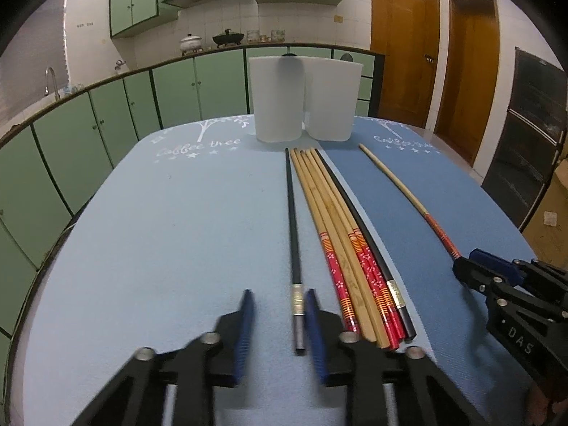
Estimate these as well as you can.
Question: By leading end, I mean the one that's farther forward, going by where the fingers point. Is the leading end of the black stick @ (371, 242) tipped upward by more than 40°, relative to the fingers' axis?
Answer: Nope.

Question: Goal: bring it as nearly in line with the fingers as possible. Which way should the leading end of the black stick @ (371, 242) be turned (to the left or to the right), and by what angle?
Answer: Turn it 8° right.

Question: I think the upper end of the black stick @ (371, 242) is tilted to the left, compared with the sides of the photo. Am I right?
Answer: Yep.

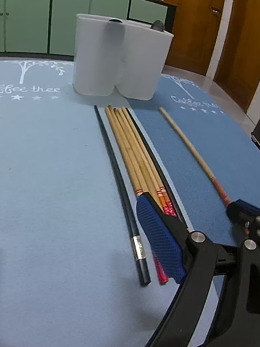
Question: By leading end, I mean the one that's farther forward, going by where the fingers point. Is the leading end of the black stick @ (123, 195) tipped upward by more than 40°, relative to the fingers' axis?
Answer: Nope.

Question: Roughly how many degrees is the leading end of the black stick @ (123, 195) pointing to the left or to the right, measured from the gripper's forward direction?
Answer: 3° left.

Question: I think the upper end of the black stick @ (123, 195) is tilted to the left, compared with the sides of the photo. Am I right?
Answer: Yep.

